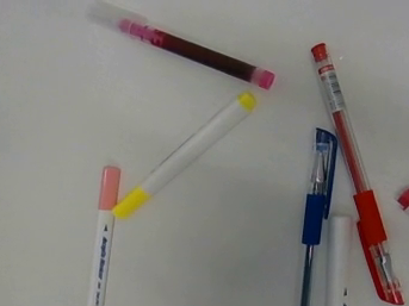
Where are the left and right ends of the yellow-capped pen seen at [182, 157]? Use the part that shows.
[115, 215] and [253, 96]
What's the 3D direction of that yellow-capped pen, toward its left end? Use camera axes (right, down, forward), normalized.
(-0.74, 0.60, 0.30)
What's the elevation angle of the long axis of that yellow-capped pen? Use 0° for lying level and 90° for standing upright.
0°
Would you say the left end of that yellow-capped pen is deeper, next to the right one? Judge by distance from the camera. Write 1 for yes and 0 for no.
1
